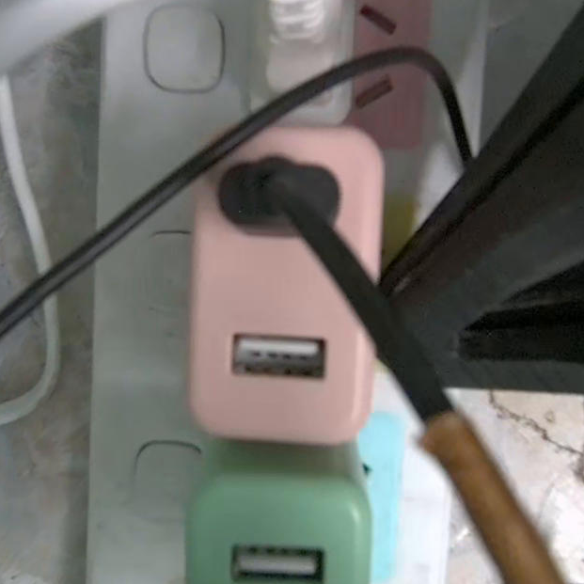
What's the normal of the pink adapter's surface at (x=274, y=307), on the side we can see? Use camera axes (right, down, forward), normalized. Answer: (-0.03, 0.07, -1.00)
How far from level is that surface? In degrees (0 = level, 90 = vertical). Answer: 2 degrees.
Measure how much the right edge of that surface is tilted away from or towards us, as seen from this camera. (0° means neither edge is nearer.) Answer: 3 degrees towards.
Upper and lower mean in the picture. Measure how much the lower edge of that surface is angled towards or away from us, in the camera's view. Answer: 5 degrees away.
